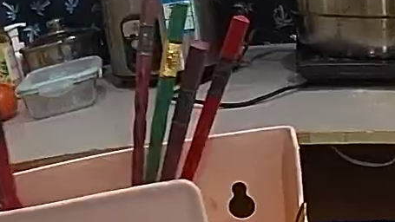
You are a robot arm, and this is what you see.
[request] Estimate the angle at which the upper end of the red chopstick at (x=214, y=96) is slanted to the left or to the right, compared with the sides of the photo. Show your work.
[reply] Ends: upper (x=244, y=16); lower (x=185, y=178)
Result: To the right by 20°.
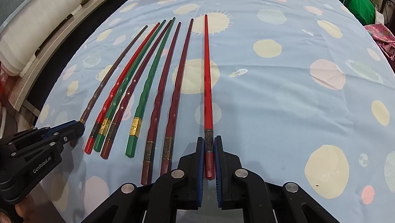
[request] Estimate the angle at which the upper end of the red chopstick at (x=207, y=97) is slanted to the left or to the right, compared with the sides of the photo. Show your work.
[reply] Ends: upper (x=205, y=14); lower (x=210, y=179)
Result: To the left by 1°.
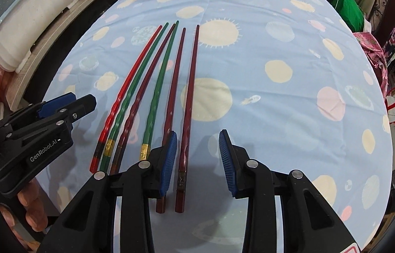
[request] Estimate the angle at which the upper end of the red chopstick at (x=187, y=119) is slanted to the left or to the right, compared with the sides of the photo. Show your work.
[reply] Ends: upper (x=198, y=25); lower (x=179, y=212)
Result: To the right by 6°.
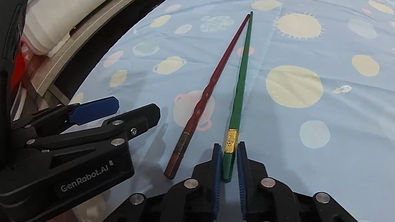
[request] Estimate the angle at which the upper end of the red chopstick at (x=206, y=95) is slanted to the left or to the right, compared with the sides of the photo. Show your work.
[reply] Ends: upper (x=249, y=14); lower (x=167, y=178)
Result: To the right by 26°.
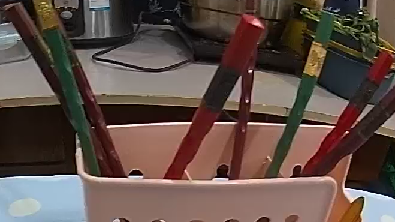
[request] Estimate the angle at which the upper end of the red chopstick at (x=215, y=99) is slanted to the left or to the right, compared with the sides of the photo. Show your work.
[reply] Ends: upper (x=256, y=17); lower (x=170, y=181)
Result: To the right by 28°.
